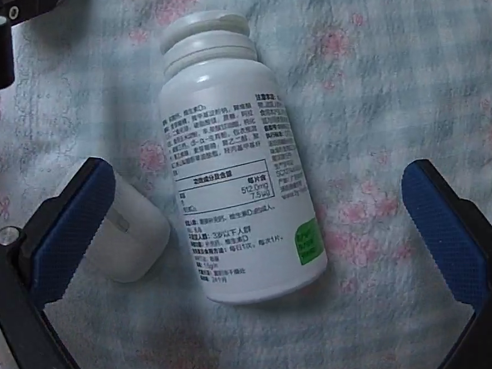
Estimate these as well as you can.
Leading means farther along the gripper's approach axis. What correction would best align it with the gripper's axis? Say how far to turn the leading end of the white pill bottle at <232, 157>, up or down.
turn it 52 deg down
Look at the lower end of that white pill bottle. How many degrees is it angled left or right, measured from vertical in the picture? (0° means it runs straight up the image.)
13 deg right
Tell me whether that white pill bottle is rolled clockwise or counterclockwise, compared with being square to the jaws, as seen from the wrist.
counterclockwise
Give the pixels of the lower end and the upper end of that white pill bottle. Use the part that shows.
<269, 299> and <201, 12>
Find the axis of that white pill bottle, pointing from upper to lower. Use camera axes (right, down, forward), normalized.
[0.23, 0.97, -0.05]
